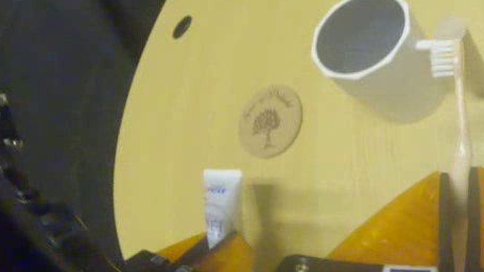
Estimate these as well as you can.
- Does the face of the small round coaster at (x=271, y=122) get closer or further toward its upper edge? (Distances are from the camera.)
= further
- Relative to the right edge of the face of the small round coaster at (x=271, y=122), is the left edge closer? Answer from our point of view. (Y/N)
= N
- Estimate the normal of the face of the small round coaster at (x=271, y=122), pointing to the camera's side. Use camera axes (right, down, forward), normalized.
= [-0.68, -0.29, -0.67]
